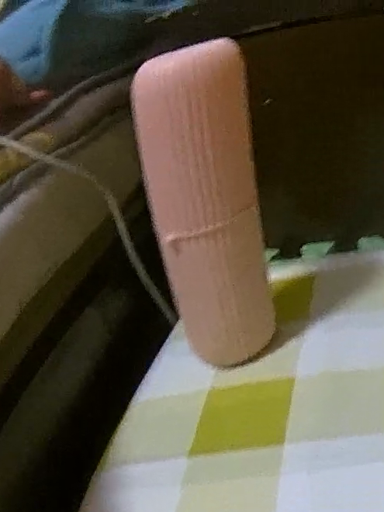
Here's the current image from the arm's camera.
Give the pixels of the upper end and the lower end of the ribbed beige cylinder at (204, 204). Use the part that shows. (187, 47) and (238, 362)
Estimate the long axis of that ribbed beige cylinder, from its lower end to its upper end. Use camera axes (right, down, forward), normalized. x=-0.26, y=-0.88, z=-0.39
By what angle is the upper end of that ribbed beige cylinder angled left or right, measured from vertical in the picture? Left by 9°.
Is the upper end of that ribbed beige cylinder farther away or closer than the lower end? Closer.
